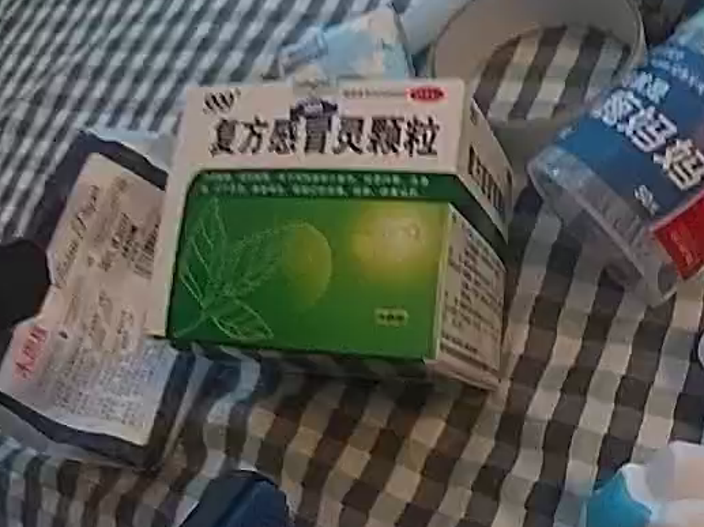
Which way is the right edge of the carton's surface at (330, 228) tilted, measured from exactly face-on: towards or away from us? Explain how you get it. Normal (right, down, forward): x=-0.36, y=-0.21, z=-0.91
Result: towards
